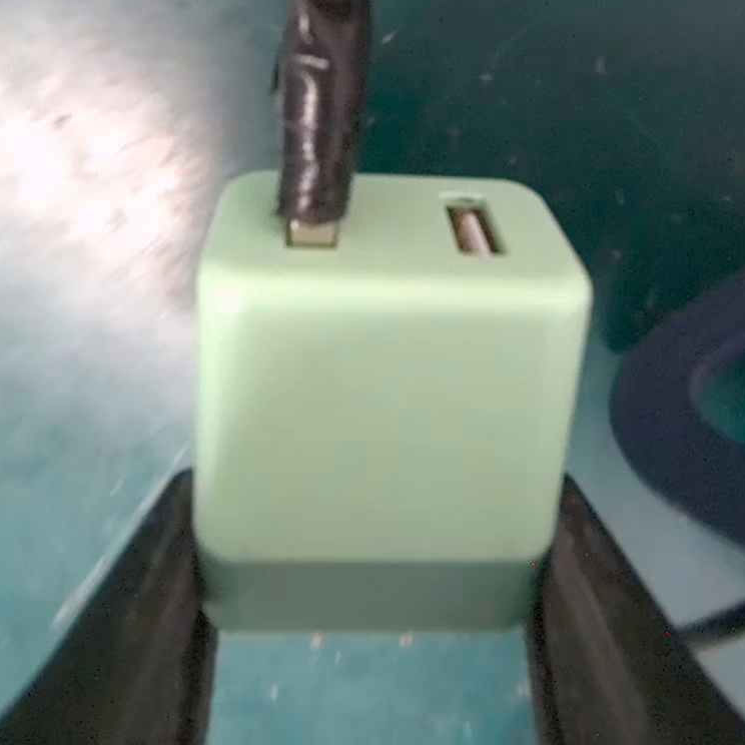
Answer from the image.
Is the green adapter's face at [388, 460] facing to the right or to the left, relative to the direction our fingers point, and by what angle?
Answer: 2° right.
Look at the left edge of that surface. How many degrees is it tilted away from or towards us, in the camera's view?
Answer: 6° towards.
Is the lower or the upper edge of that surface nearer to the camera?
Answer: Upper.
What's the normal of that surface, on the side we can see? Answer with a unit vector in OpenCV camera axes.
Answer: x=0.06, y=0.52, z=-0.85
